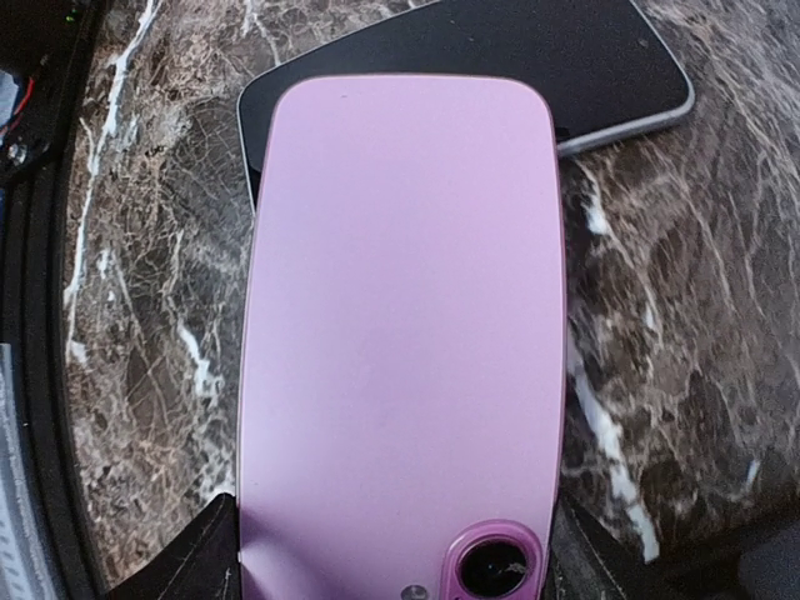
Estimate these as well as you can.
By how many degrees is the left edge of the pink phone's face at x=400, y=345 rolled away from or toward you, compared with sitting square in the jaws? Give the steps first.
Normal (right, down, forward): [-0.06, -0.17, -0.98]
Line between the fingertips: [1.00, -0.01, 0.02]
Result: 4° away
